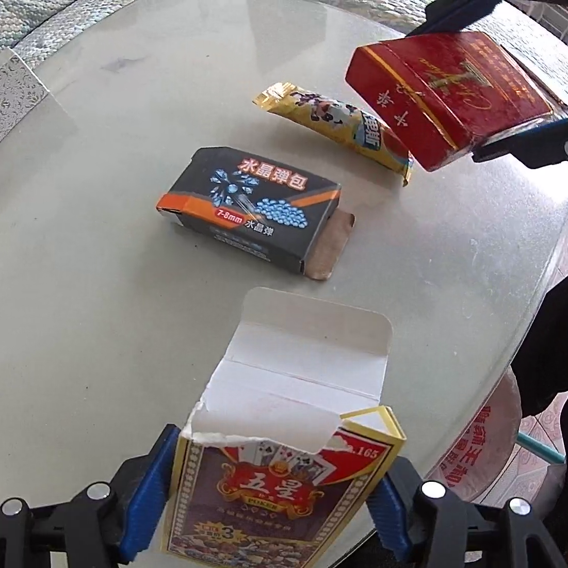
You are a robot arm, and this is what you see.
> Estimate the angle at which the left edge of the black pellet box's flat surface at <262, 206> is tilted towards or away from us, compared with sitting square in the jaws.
4 deg away.
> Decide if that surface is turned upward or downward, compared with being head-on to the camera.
Up.
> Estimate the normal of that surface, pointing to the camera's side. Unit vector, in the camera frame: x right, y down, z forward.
(-0.01, -0.30, -0.95)
